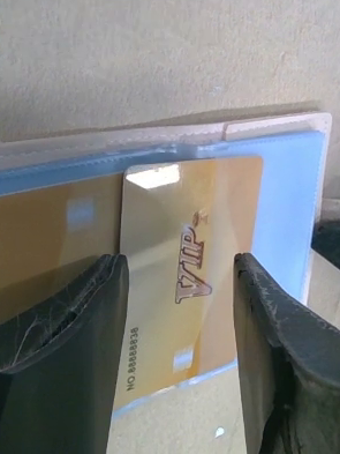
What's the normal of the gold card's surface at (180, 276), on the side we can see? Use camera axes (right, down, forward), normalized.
[0.55, 0.35, -0.76]
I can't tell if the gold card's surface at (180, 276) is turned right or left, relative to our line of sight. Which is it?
Right.
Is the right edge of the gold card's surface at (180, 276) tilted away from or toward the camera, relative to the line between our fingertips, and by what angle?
37 degrees away.
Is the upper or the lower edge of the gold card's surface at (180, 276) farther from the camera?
Lower.
